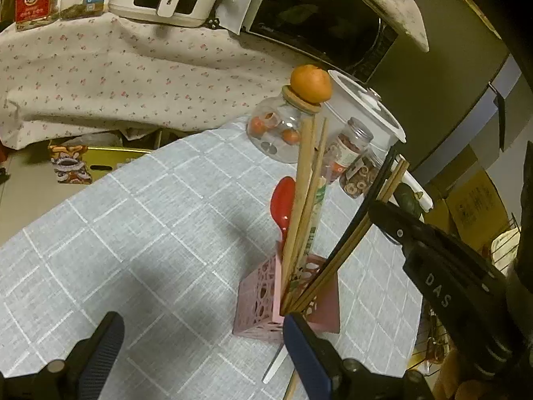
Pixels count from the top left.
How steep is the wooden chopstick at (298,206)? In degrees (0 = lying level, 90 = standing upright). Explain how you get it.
Ends: upper (310,115); lower (277,296)
Axis, lower to upper (right, down, forward): [0.13, -0.93, -0.33]
Up: [0.46, -0.59, -0.66]
Result: 56 degrees
